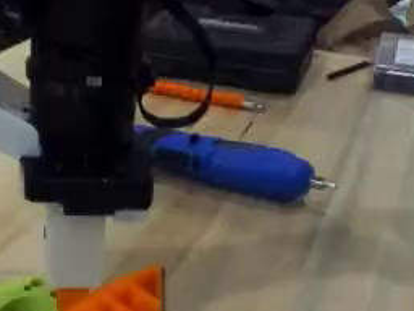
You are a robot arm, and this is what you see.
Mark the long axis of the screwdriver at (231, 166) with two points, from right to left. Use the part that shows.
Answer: (333, 190) and (132, 143)
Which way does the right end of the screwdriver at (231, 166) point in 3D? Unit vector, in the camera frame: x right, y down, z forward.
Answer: [0.92, 0.21, -0.33]
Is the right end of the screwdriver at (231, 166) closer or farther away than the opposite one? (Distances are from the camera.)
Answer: closer
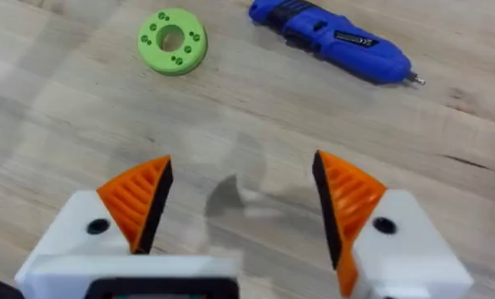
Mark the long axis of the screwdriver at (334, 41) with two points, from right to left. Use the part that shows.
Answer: (426, 81) and (250, 5)
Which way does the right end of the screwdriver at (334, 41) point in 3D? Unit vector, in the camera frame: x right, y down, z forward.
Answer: [0.87, 0.47, -0.14]
